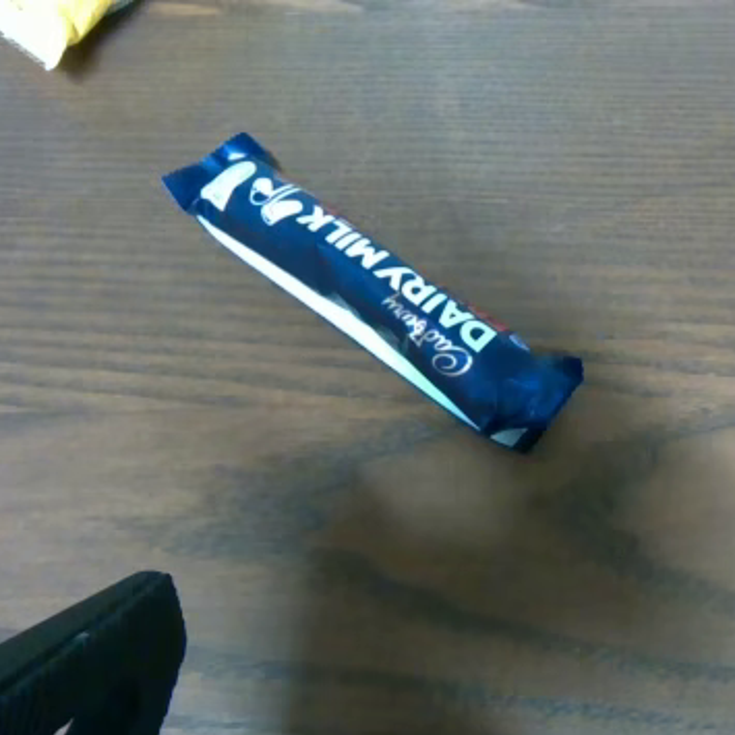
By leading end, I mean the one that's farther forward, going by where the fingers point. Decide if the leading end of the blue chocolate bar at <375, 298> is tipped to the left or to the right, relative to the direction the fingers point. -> to the left
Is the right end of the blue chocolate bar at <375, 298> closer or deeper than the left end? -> closer
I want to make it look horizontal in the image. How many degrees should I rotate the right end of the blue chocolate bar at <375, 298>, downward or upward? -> turn it 37° upward
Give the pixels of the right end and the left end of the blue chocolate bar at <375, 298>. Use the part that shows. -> <548, 427> and <180, 154>
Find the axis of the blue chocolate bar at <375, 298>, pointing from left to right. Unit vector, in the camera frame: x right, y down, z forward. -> (0.73, 0.58, -0.37)
